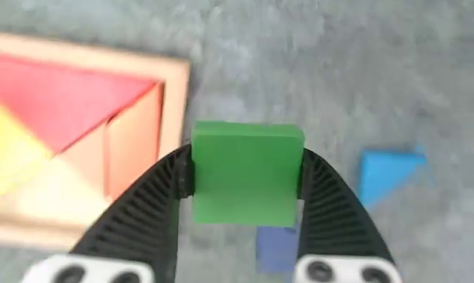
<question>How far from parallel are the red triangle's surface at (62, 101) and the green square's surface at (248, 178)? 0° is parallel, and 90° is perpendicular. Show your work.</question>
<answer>Normal (right, down, forward): [-0.03, 0.43, -0.90]
Other normal: [0.02, 0.49, -0.87]
Result: 4°.</answer>
